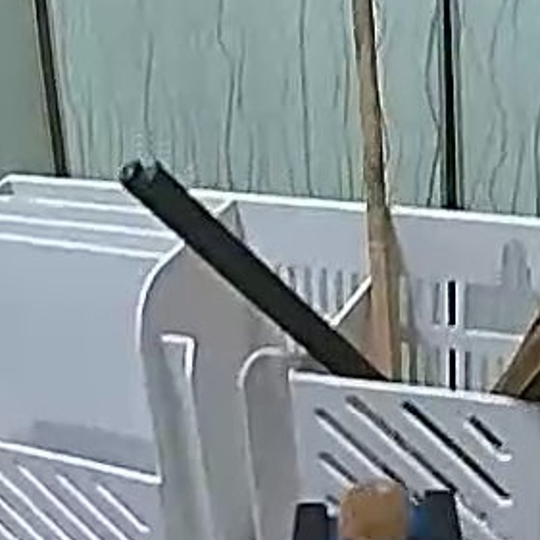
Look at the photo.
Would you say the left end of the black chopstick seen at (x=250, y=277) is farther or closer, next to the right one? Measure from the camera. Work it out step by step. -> Ends: left (x=127, y=163); right (x=374, y=389)
Axis, right to left (right, down, forward): x=-0.64, y=-0.60, z=-0.48
Result: closer
